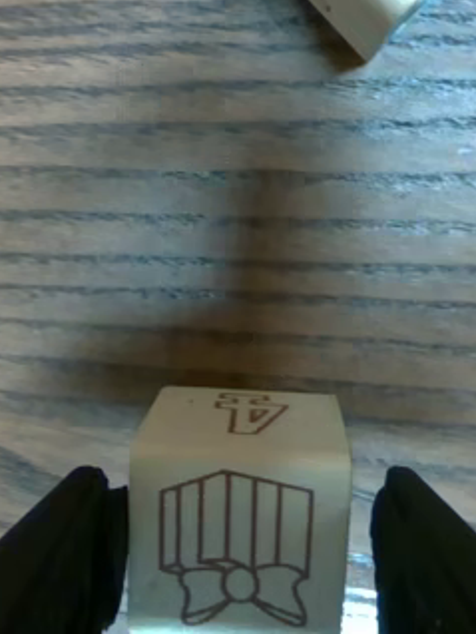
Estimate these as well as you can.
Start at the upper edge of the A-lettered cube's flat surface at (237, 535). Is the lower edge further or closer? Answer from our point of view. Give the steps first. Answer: Normal (right, down, forward): x=-0.07, y=0.16, z=-0.98
Result: Further.
